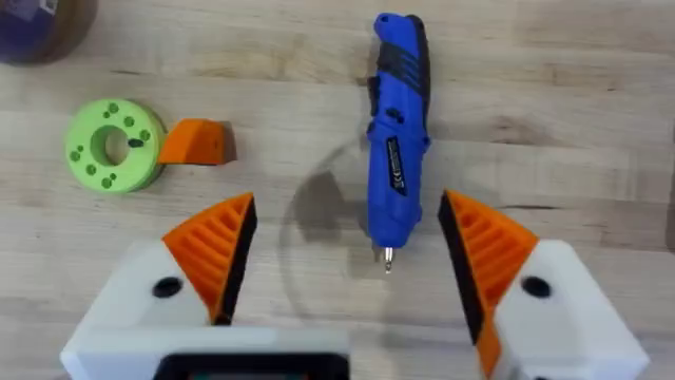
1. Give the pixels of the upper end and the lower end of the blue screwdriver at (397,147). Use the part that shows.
(407,14) and (387,272)
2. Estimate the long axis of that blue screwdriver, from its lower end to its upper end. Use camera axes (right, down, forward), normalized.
[0.08, -1.00, -0.01]
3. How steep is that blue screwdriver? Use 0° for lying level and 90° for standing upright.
3 degrees
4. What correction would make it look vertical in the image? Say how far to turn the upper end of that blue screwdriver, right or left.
turn it 5 degrees left
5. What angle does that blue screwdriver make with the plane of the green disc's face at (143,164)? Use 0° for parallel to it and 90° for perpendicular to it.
2 degrees
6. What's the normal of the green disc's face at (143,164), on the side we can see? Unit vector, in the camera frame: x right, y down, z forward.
[-0.05, 0.05, -1.00]
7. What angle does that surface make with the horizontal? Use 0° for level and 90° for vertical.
1 degree
